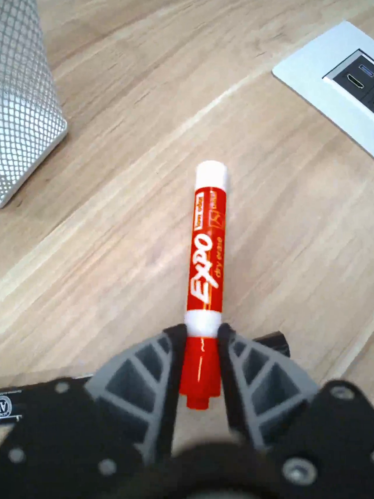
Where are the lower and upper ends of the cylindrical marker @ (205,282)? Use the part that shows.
(197,409) and (213,160)
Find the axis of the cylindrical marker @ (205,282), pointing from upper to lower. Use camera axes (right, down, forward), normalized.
x=-0.08, y=0.95, z=-0.30
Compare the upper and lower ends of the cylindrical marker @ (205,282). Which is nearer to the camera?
lower
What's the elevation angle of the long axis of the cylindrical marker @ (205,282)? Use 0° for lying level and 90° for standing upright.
2°
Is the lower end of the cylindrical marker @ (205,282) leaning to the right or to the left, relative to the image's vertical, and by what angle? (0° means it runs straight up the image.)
left by 4°
